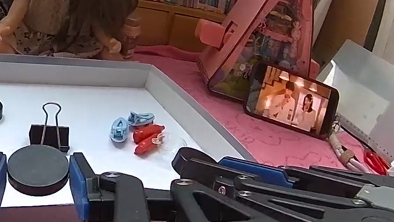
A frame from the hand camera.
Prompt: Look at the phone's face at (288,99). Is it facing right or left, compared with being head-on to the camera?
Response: Right.

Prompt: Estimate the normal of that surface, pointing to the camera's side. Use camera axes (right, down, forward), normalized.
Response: [0.16, 0.10, -0.98]

